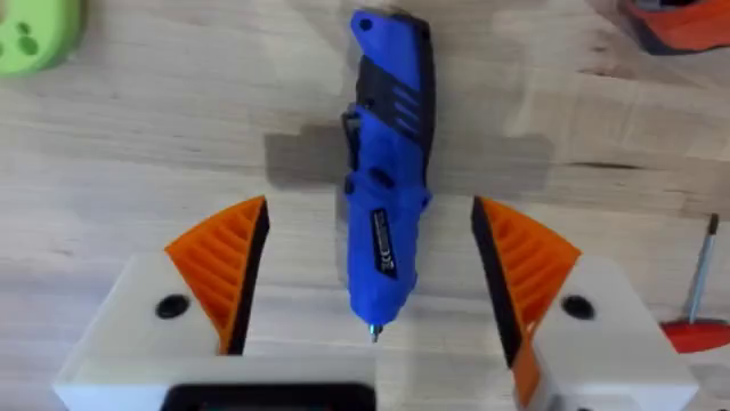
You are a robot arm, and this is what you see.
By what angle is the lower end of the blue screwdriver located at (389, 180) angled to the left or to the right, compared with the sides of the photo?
5 degrees to the left

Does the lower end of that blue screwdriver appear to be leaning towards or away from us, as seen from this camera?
Away from us

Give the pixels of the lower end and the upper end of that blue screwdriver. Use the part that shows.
(373, 341) and (404, 12)

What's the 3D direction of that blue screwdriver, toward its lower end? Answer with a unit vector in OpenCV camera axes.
x=-0.07, y=0.93, z=0.37

